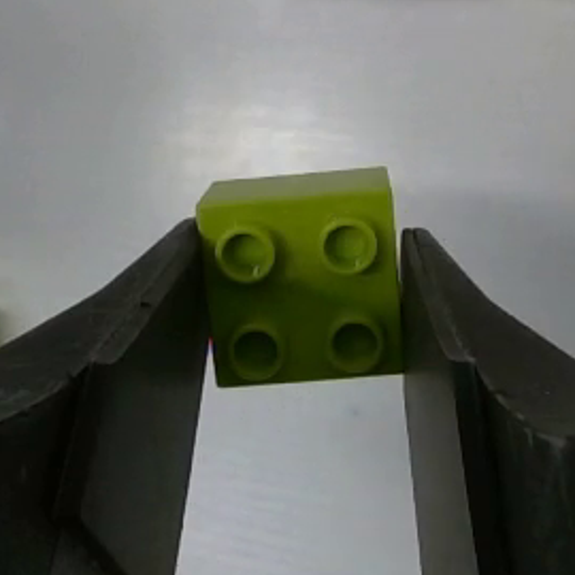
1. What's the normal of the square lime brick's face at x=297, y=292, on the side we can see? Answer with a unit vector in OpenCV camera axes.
x=-0.09, y=0.25, z=-0.96
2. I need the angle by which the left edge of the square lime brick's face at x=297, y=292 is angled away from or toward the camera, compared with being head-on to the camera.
away from the camera by 5 deg
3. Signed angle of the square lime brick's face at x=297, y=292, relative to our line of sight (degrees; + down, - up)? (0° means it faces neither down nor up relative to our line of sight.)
15
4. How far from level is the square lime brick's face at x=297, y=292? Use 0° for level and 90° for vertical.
9 deg
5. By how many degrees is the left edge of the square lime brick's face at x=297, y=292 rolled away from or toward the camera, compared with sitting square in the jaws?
away from the camera by 1 deg
